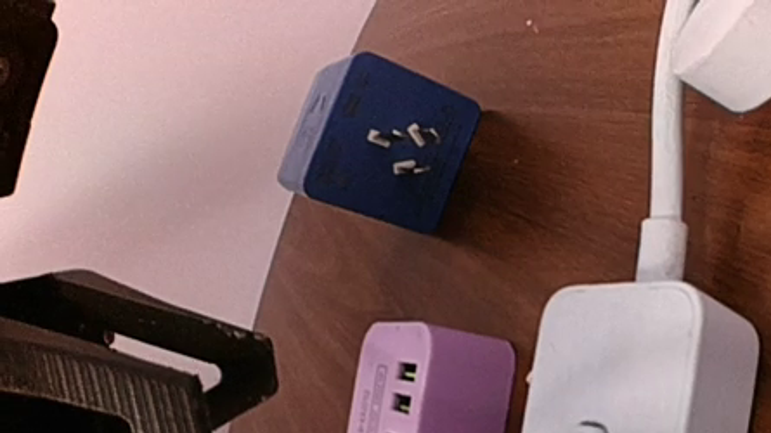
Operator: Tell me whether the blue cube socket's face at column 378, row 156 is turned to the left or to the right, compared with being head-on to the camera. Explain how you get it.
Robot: Normal (right, down, forward): [0.31, 0.12, -0.94]
Result: To the right
